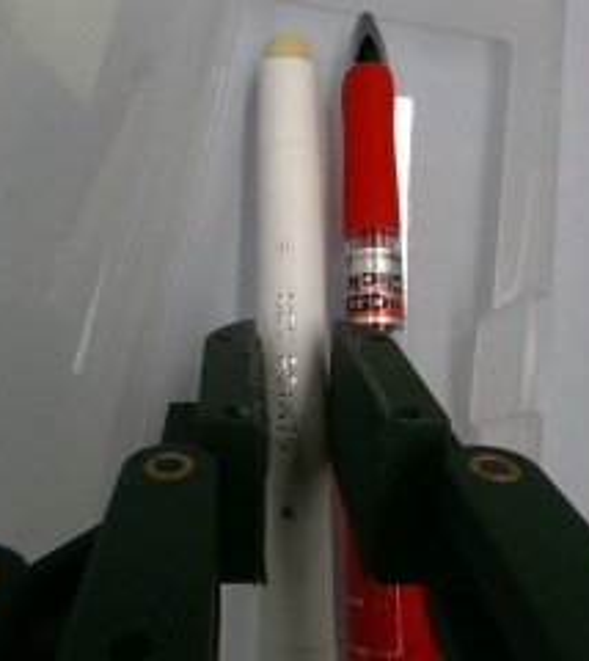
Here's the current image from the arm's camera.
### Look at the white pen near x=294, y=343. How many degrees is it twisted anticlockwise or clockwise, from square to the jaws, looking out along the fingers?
0 deg

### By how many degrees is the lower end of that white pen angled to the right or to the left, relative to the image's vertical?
right by 1 deg

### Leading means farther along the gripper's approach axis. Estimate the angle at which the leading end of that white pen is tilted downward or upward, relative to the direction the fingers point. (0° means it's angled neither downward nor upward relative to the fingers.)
up by 59 deg

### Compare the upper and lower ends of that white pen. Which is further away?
upper

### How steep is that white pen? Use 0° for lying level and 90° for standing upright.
0 deg

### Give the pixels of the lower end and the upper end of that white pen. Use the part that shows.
x=301, y=660 and x=286, y=34

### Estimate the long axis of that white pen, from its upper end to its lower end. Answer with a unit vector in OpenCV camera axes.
[0.02, 0.97, -0.23]

